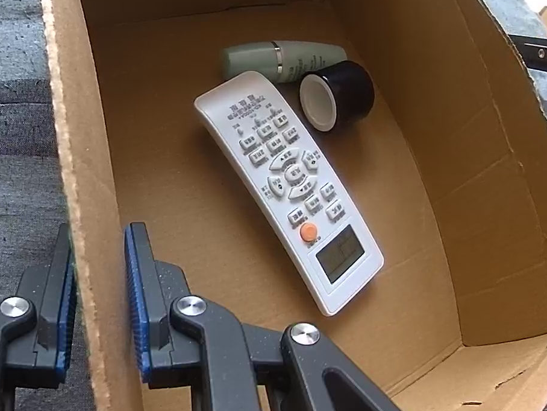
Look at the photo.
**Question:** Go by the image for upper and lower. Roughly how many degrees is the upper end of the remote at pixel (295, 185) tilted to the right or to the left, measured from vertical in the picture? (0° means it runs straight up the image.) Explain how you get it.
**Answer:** Ends: upper (219, 79); lower (360, 297)
Result: To the left by 33°

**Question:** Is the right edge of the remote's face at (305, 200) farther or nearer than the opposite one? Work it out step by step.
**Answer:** Normal (right, down, forward): x=0.40, y=-0.21, z=-0.89
Result: Farther

